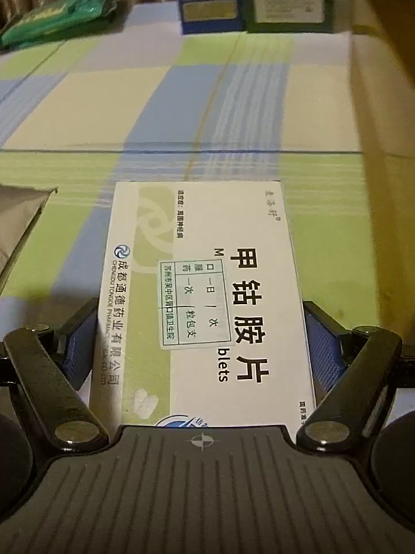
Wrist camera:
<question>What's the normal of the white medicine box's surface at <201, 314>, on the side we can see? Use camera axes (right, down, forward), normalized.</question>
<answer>x=0.00, y=-0.52, z=-0.85</answer>
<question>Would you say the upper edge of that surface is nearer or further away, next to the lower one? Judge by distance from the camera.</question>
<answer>Further away.</answer>
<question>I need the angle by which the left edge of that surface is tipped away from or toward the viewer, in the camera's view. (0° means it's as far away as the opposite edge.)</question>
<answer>0 deg.</answer>
